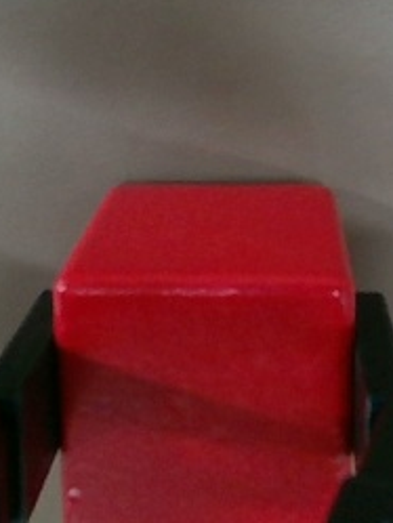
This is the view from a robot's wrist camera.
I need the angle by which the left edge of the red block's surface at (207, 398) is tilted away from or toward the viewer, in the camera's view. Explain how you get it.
Normal (right, down, forward): (-0.08, 0.43, -0.90)
Result: Away by 4 deg.
